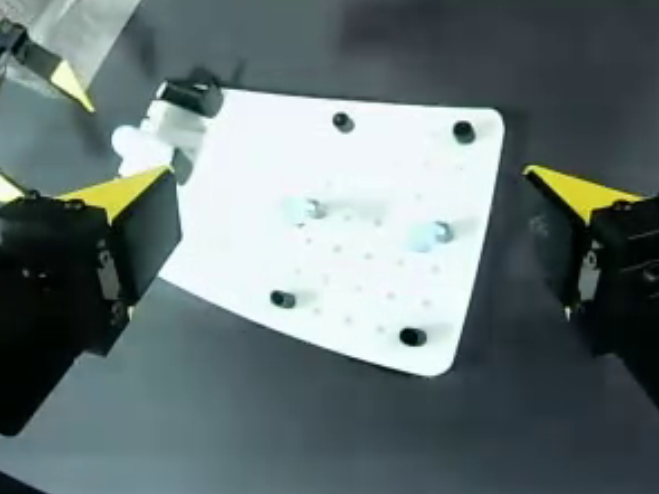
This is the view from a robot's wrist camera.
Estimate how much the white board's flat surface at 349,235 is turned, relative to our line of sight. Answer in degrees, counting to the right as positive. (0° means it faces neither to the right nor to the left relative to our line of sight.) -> -24
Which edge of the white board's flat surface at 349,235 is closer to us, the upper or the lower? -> the lower edge
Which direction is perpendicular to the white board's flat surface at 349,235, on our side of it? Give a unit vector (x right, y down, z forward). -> [-0.43, -0.23, -0.87]
